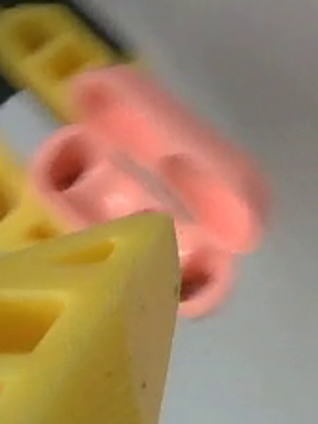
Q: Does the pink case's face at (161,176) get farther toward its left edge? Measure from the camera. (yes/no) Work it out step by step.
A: Normal (right, down, forward): x=-0.62, y=0.44, z=-0.65
Result: Yes.
